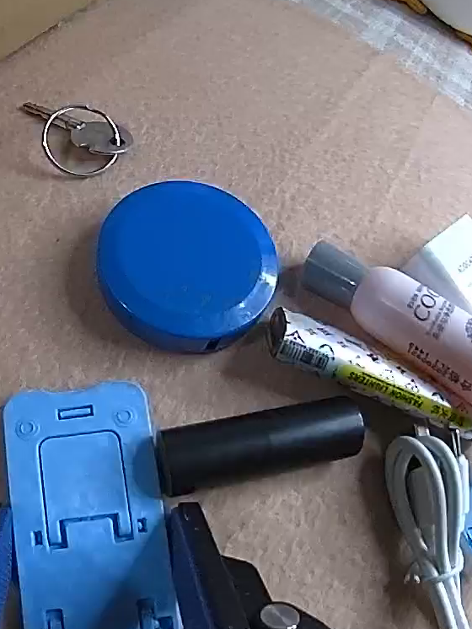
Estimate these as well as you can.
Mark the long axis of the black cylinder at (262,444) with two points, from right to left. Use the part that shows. (366,419) and (157,466)
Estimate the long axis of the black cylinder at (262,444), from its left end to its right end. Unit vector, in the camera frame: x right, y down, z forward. (0.94, -0.16, 0.31)
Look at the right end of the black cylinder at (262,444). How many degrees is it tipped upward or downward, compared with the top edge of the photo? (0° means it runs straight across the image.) 13° up
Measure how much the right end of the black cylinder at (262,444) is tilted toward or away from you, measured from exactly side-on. 19° away
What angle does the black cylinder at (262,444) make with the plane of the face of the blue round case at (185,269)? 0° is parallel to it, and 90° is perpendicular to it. 0°
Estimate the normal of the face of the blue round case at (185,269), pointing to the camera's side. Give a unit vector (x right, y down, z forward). (0.24, -0.38, -0.89)
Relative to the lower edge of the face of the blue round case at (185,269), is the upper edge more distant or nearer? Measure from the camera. more distant
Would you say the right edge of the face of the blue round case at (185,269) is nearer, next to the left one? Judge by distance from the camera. no
